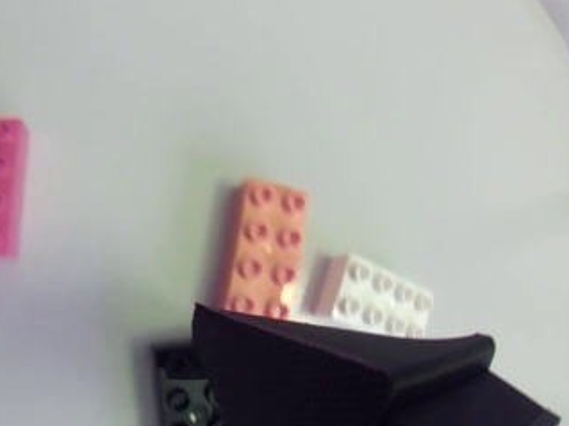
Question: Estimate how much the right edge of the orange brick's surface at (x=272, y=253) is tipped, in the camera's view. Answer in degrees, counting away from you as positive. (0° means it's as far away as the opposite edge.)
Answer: 20

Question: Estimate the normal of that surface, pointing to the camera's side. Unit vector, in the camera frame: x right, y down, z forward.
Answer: x=0.37, y=-0.18, z=-0.91

